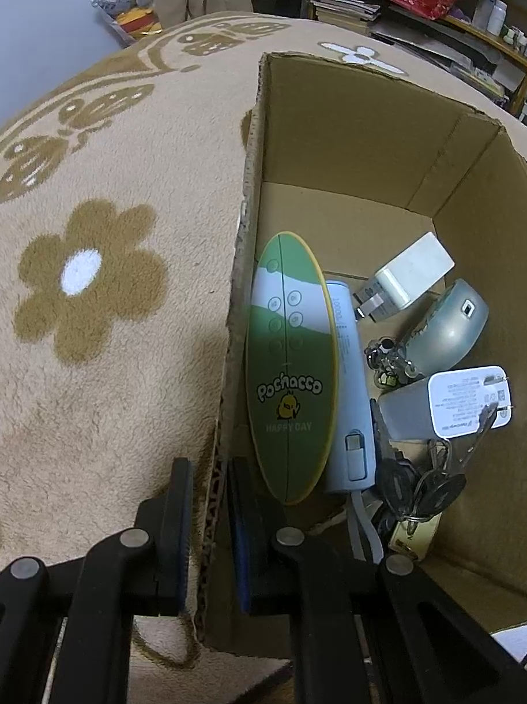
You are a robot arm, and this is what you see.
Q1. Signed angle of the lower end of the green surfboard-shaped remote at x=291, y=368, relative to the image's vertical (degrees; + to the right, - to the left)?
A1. 1

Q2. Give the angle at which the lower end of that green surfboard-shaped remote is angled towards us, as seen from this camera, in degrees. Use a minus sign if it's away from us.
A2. 16

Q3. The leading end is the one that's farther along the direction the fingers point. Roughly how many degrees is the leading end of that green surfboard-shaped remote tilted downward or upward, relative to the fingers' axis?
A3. Up by 63 degrees.

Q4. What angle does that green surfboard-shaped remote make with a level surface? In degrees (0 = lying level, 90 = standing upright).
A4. 1 degree.

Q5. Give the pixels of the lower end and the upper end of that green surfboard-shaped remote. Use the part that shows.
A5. x=289, y=504 and x=284, y=232

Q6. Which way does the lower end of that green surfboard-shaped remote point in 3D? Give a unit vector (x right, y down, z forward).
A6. (0.00, 0.96, -0.28)

